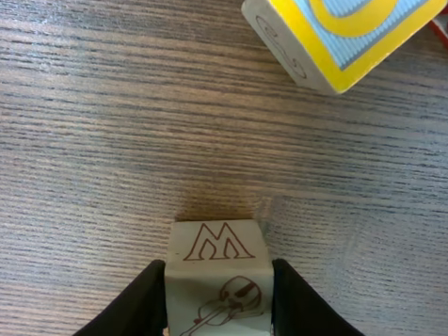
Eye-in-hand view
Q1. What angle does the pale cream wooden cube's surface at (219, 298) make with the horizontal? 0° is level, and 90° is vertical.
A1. 4°

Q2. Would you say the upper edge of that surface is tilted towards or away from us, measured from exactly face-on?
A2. towards us

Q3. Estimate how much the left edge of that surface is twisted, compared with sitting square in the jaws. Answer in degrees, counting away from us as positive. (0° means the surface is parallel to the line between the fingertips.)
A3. -2

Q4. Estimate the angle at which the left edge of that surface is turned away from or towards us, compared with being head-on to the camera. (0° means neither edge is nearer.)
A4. towards us by 2°

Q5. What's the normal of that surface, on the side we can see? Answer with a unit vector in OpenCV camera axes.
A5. (0.04, 0.25, -0.97)

